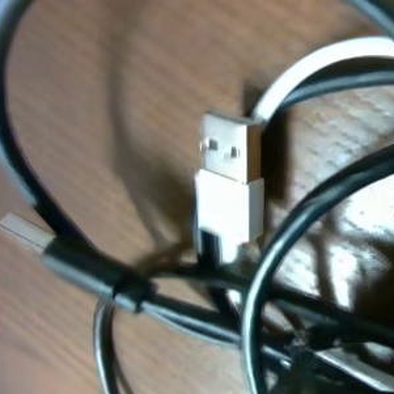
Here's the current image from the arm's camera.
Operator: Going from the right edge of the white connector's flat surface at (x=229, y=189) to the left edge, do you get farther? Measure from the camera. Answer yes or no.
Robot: Yes
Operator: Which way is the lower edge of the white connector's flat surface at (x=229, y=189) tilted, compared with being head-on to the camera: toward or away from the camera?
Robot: Away from the camera
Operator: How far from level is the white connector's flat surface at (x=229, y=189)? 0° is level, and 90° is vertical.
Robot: 3°
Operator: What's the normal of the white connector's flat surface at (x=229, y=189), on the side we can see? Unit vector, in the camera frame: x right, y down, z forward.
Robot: [-0.65, 0.28, -0.70]
